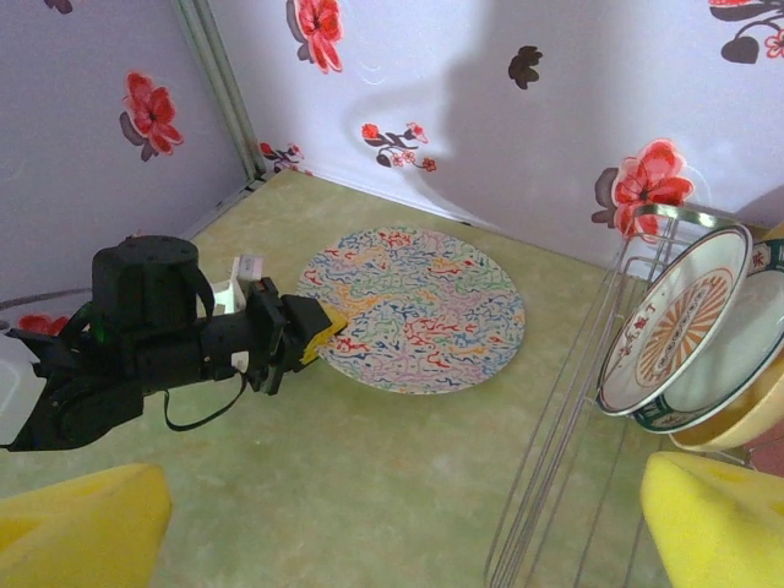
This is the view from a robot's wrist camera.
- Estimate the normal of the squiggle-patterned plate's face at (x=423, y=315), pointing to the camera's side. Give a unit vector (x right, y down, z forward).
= (0.07, -0.70, -0.71)
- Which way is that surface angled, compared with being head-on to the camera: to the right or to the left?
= right
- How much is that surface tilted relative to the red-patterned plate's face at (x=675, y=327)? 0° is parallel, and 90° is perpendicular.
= 78 degrees
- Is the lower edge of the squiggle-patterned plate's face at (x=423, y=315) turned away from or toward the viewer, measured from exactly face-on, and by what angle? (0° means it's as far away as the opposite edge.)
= 42 degrees toward
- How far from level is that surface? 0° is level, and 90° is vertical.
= 11 degrees
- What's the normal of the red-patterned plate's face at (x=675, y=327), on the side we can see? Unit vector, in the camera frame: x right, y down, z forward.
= (-0.84, -0.52, 0.14)
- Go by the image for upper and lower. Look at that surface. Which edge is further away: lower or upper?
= upper
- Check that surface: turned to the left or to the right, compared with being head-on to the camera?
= left
